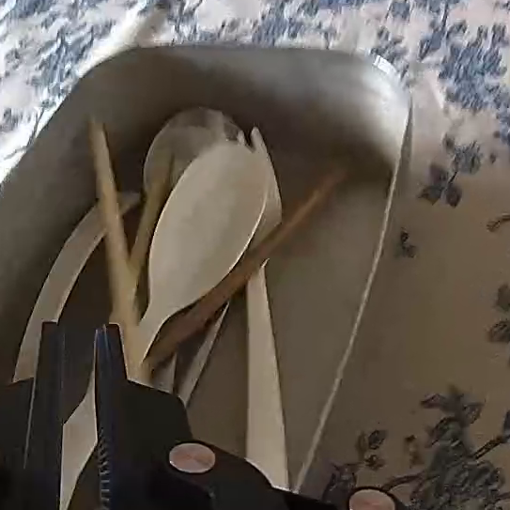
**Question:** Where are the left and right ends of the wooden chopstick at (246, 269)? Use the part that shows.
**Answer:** (143, 365) and (343, 168)

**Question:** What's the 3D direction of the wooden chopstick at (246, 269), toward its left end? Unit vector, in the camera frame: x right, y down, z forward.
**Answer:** [-0.65, 0.63, -0.43]

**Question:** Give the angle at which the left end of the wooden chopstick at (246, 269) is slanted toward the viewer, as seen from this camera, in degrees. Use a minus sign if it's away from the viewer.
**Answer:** 25

